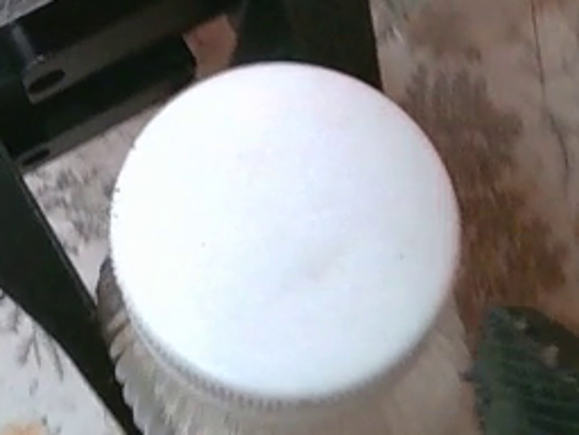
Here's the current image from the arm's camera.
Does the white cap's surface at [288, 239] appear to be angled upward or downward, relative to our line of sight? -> Upward.
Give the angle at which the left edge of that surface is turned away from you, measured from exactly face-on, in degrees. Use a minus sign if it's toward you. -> -6
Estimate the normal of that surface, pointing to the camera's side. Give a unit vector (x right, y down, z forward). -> [0.11, -0.22, -0.97]
